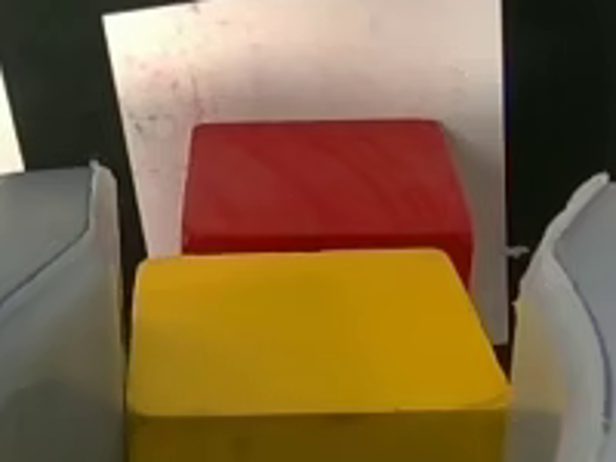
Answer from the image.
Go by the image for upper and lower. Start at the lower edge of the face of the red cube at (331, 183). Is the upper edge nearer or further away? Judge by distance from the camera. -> Further away.
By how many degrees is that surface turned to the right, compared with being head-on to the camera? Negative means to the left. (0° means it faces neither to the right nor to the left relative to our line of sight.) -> 4
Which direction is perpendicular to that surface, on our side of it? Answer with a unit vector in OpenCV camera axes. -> (0.02, -0.89, -0.45)
